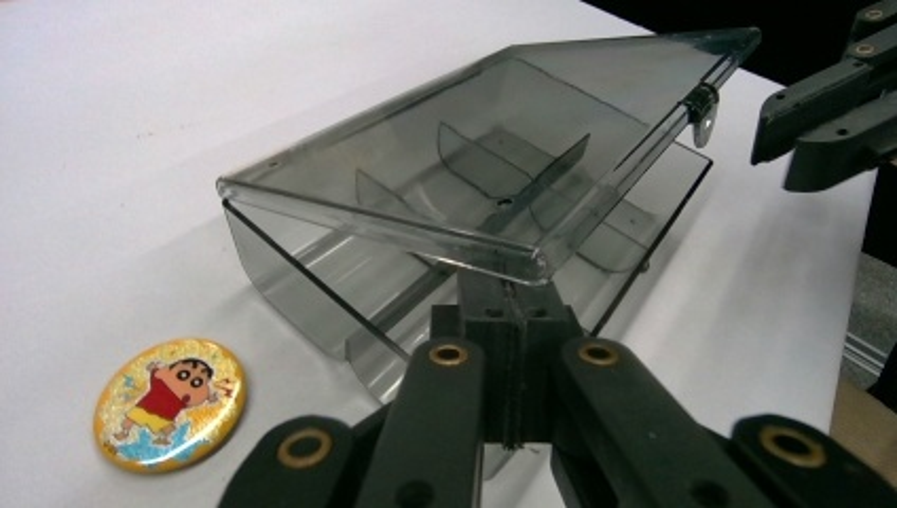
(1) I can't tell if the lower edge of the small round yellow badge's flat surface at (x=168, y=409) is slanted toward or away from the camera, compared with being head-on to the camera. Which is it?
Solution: Toward the camera
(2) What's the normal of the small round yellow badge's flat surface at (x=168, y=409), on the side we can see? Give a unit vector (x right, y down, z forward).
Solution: [0.16, -0.62, -0.77]
